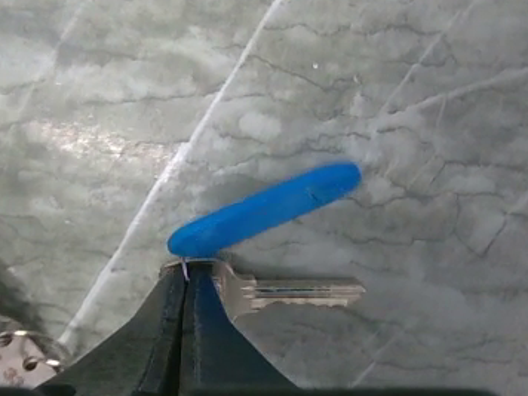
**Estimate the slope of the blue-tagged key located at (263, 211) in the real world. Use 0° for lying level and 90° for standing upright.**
0°.

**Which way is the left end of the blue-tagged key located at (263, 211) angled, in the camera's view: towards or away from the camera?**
Away.

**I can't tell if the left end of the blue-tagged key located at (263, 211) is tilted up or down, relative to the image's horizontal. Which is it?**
Down.

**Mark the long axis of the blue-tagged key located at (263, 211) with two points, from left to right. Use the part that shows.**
(170, 252) and (358, 168)

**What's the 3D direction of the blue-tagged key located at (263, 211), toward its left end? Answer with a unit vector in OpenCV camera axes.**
(-0.89, 0.41, 0.20)

